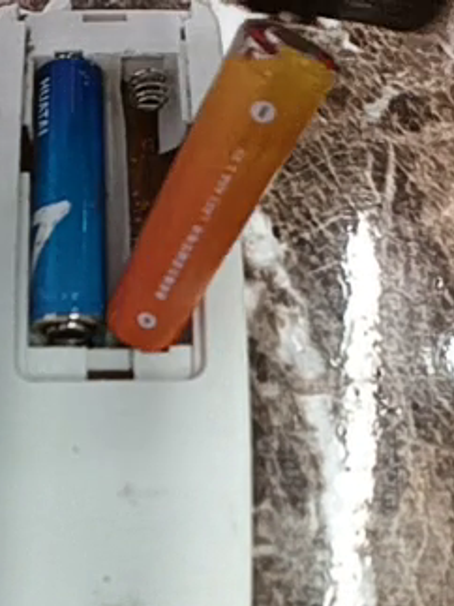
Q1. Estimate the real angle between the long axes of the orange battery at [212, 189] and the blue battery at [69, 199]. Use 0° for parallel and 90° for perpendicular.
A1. 61°

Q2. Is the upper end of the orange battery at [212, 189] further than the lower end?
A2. no

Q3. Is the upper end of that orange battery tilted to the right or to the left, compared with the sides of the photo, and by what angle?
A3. 27° right

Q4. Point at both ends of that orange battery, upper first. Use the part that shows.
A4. [293, 32] and [132, 347]

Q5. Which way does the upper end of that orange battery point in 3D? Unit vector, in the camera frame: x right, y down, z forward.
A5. [0.43, -0.71, -0.56]

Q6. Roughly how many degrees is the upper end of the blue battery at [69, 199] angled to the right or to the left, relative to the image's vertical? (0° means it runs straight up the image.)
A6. 0°

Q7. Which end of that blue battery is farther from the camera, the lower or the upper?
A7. upper

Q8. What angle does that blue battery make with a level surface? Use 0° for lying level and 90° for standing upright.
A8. 1°

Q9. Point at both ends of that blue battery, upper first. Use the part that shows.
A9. [69, 55] and [71, 344]

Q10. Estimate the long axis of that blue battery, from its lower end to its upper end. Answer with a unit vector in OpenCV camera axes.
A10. [-0.06, -0.95, 0.31]

